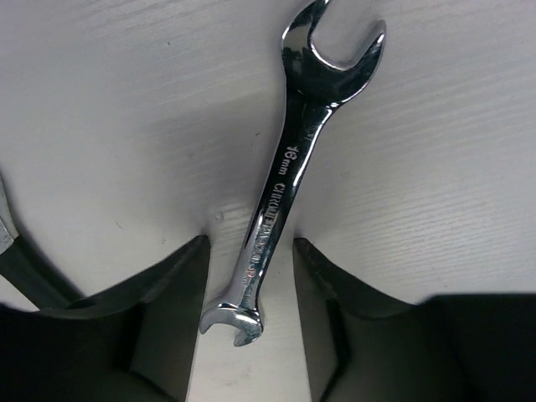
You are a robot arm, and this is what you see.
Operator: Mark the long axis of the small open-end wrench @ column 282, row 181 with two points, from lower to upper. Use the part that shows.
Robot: column 225, row 342 and column 344, row 4
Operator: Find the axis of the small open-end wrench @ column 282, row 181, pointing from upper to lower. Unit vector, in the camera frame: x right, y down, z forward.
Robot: [-0.27, 0.81, 0.53]
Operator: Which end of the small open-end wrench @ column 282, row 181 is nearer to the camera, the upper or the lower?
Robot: the upper end
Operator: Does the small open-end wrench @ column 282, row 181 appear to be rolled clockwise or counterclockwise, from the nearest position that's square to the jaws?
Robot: clockwise
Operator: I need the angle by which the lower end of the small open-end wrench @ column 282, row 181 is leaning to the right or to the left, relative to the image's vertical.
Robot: to the left by 19 degrees
